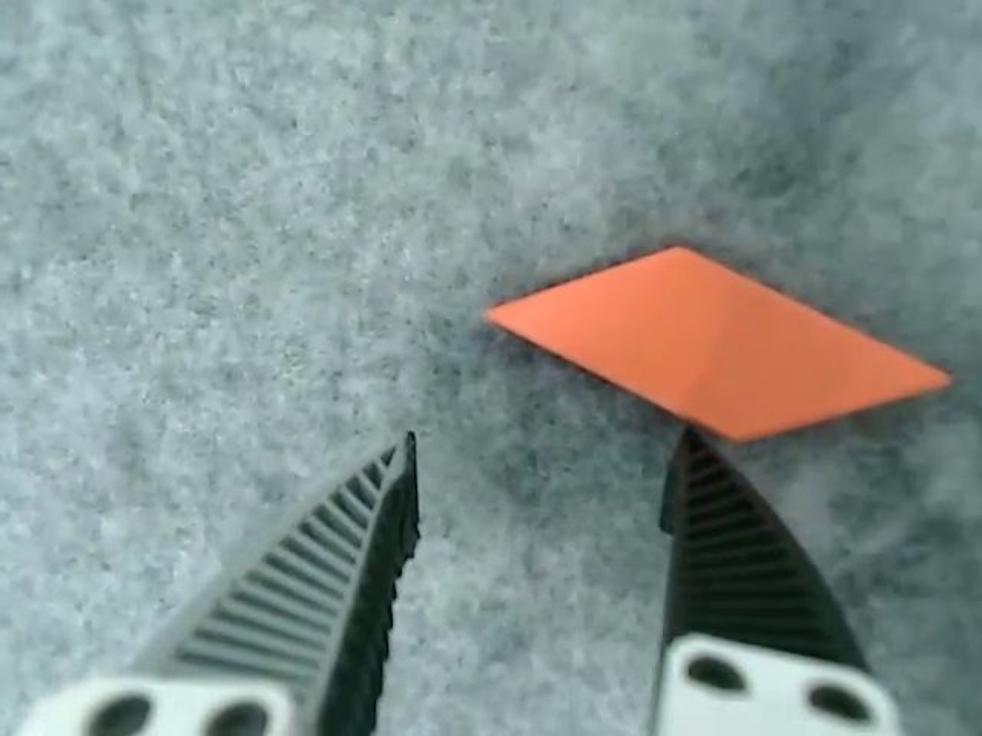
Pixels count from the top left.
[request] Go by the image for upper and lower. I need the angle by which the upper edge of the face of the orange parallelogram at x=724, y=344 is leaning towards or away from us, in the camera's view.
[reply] towards by 4 deg
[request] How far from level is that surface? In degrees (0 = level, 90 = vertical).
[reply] 2 deg
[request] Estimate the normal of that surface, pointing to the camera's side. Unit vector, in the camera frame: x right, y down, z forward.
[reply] x=-0.12, y=0.10, z=-0.99
